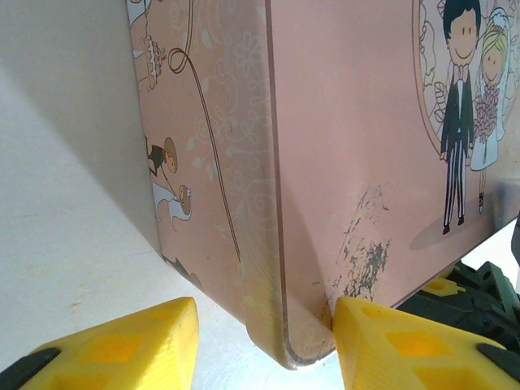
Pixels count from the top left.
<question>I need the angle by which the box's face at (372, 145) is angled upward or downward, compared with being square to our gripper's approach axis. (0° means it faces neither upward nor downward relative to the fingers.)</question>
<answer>17° upward</answer>
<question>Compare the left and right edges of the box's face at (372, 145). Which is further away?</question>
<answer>the right edge</answer>
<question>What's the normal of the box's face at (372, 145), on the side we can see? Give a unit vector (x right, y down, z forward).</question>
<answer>x=0.61, y=0.13, z=-0.78</answer>
